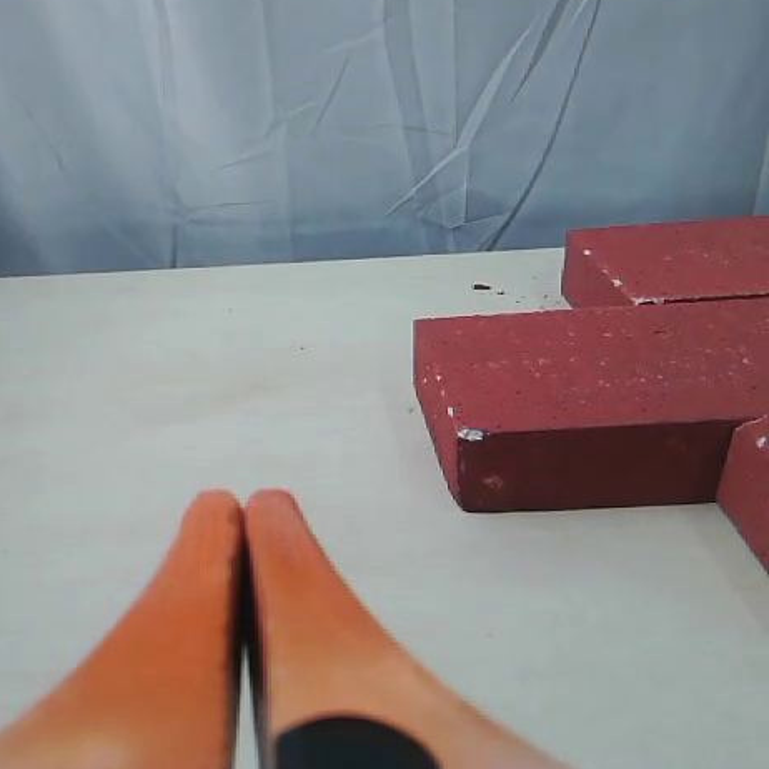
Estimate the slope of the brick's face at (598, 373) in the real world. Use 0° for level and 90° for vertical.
0°
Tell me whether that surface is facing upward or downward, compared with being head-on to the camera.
up
